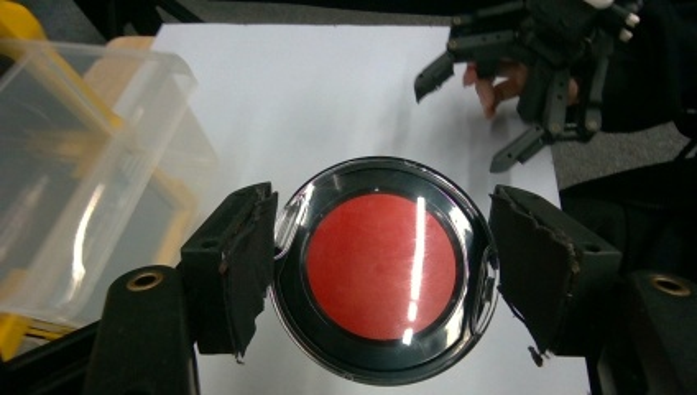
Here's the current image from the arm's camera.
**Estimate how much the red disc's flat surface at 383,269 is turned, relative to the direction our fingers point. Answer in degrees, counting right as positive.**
1

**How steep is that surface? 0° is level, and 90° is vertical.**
9°

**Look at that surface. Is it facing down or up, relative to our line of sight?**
Up

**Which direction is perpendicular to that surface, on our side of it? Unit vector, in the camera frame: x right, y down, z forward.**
(0.02, -0.39, -0.92)

